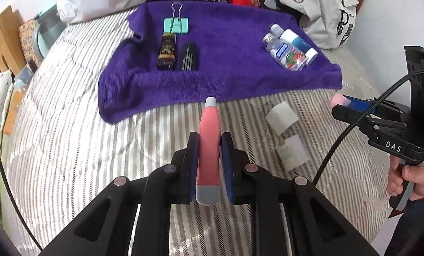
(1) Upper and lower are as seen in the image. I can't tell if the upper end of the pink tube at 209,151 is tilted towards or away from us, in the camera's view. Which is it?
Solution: away
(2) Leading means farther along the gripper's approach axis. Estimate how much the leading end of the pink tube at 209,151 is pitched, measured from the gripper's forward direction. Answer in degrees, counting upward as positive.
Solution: 42
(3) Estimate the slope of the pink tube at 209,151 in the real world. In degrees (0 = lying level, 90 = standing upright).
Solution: 5 deg
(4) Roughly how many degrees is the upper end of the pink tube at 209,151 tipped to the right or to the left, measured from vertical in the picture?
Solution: 2 deg right
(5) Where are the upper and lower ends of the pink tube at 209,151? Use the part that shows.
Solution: 211,96 and 207,205
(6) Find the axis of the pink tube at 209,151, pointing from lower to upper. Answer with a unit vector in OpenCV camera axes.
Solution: [0.02, -0.93, 0.37]
